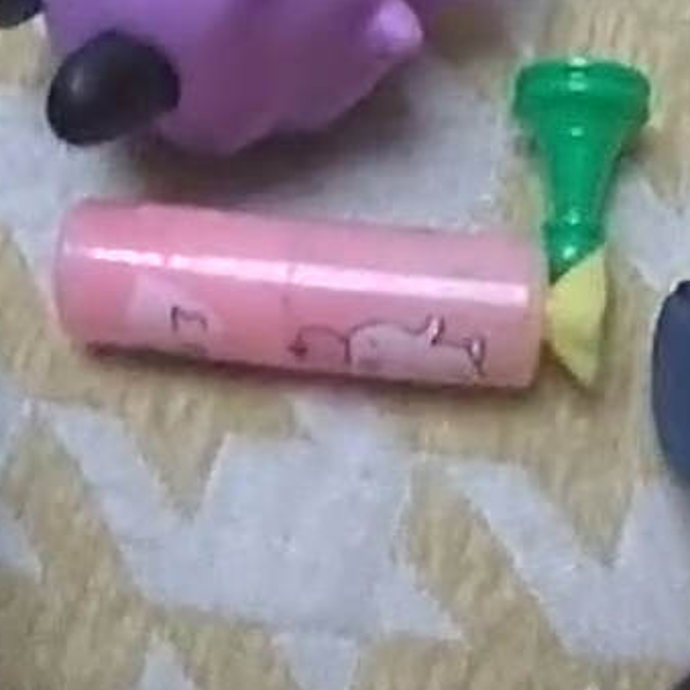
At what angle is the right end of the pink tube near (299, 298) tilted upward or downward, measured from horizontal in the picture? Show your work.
Ends: right (545, 313); left (53, 277)
Result: 4 deg downward
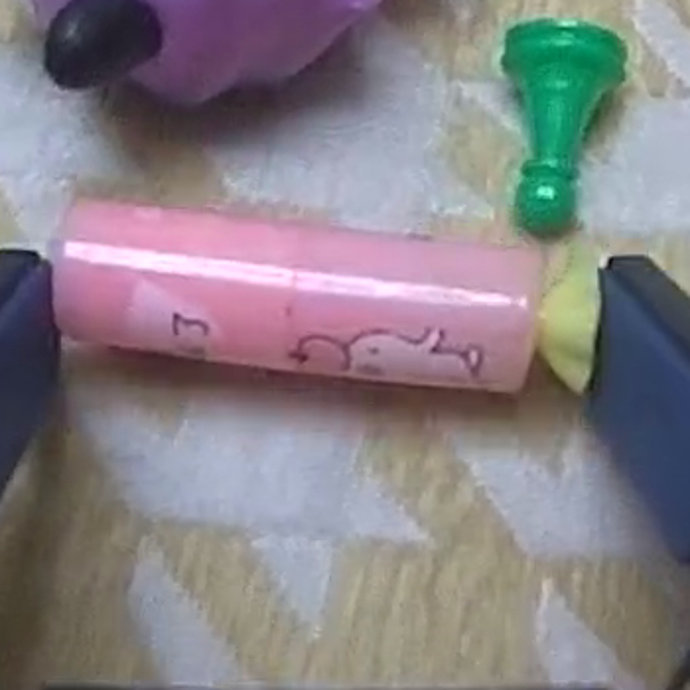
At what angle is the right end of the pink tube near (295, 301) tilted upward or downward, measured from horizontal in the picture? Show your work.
Ends: right (538, 331); left (52, 265)
Result: 8 deg downward
